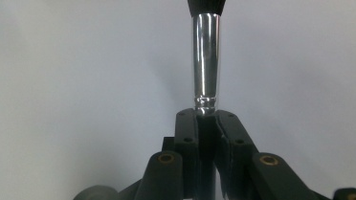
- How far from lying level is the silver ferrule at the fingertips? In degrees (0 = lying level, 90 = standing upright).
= 33°
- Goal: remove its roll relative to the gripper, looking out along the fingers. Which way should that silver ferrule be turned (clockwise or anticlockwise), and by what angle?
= Turn it clockwise by 1°
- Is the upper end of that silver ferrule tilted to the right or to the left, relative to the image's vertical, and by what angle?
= 0°
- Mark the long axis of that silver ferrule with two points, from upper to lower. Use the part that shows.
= 206,13 and 206,115
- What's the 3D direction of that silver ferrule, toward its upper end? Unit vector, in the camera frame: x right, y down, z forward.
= (-0.02, -0.99, -0.12)
